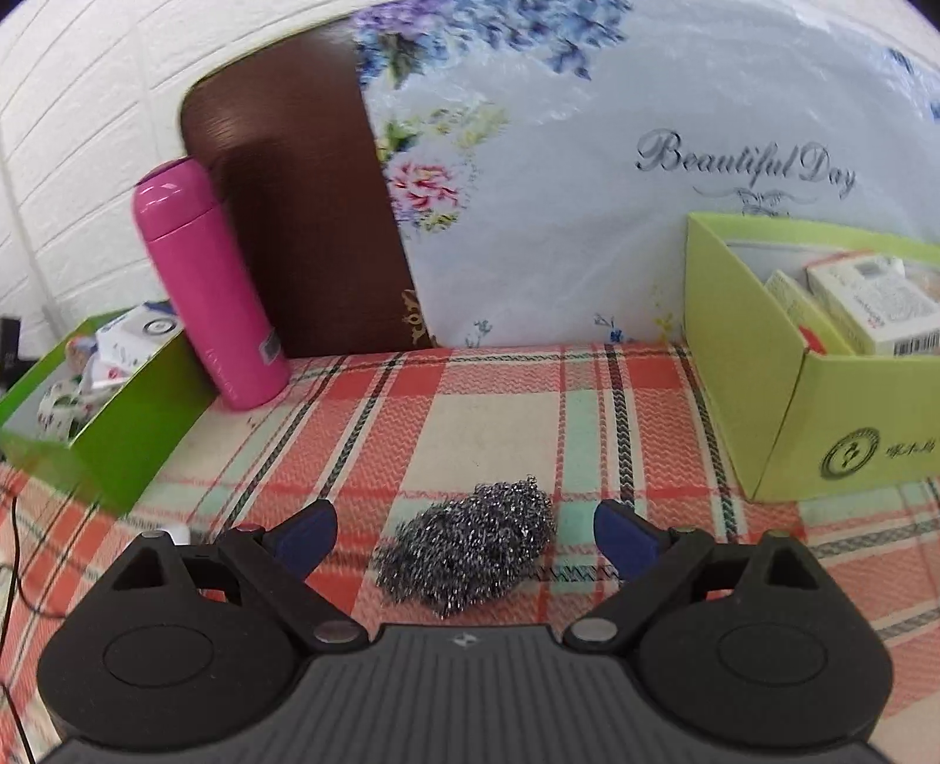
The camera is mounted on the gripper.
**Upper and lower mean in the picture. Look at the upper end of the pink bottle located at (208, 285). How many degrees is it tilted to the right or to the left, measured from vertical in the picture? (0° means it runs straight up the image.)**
Left by 25 deg.

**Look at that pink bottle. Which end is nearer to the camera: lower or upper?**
Upper.

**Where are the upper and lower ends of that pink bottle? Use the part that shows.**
(160, 166) and (267, 401)

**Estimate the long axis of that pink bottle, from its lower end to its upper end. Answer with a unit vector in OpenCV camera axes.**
[-0.16, -0.77, -0.62]

